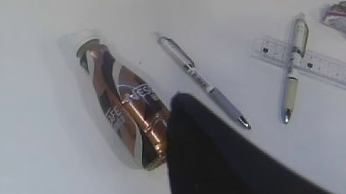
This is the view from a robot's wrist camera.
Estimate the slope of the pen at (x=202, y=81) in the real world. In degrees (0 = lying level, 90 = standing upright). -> 0 degrees
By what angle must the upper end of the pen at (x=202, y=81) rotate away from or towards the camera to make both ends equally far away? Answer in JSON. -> {"turn": "towards", "degrees": 8}
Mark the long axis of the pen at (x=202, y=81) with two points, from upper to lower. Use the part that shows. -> (x=160, y=37) and (x=249, y=129)
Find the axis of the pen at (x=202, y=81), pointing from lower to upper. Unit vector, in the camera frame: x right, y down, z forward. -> [-0.65, -0.74, 0.15]
